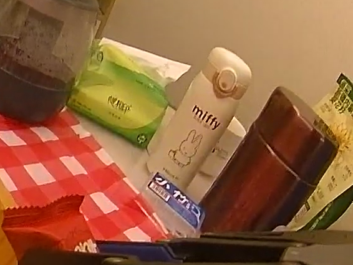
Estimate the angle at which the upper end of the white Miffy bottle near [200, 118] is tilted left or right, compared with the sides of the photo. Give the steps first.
Ends: upper [235, 55]; lower [160, 180]
Result: 31 deg right
